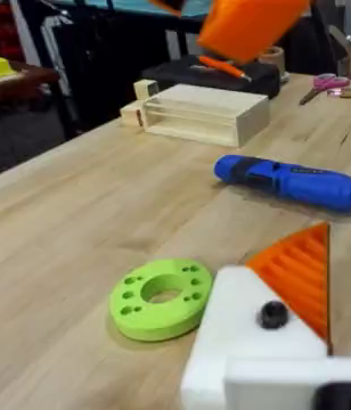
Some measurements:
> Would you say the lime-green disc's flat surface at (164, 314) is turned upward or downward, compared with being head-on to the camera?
upward
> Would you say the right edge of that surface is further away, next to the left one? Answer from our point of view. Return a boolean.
false
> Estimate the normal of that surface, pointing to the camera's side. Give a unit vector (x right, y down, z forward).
(-0.17, -0.84, -0.51)
